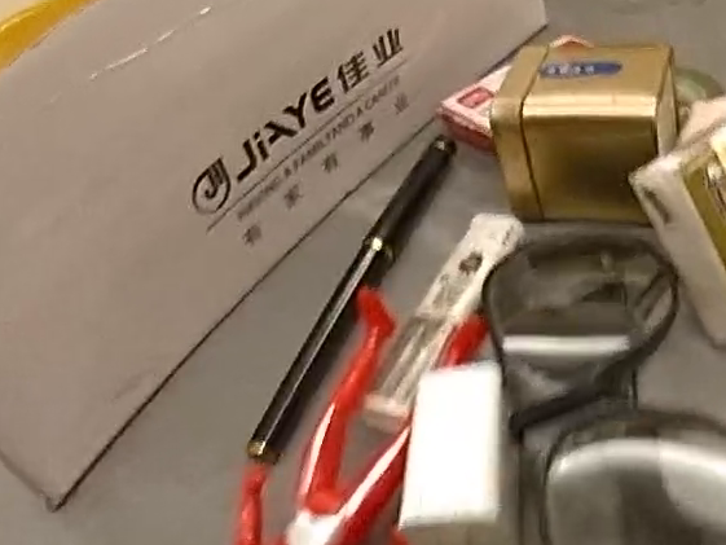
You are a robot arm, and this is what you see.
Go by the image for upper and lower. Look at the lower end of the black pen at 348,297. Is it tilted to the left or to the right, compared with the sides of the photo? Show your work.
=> Ends: lower 256,462; upper 448,137
Result: to the left
